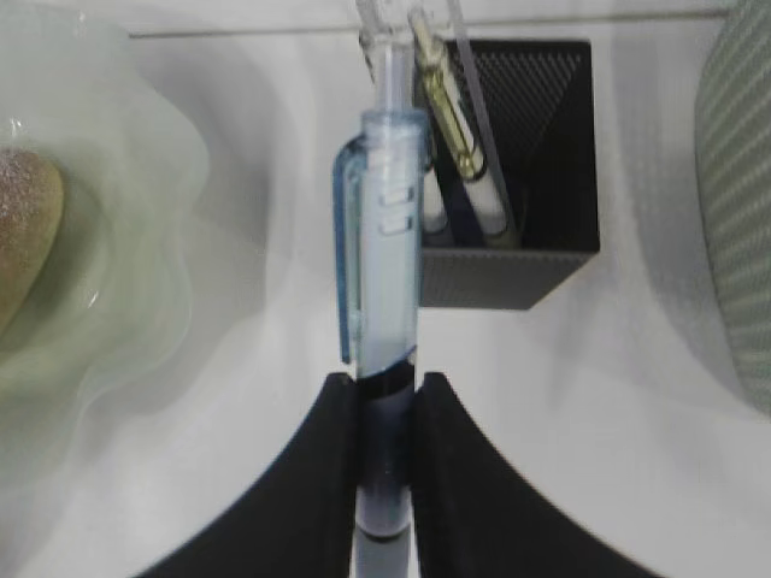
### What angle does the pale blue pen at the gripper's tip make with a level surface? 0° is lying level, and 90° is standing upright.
32 deg

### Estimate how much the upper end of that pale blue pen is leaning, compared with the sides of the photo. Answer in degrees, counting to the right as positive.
1

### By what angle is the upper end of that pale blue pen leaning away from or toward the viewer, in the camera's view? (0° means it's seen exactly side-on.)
Toward by 25 deg

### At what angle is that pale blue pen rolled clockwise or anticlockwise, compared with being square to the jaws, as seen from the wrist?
0 deg

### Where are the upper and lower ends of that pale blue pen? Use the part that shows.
<385, 36> and <379, 537>

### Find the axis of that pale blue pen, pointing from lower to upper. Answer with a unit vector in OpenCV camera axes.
[0.01, -0.93, -0.37]

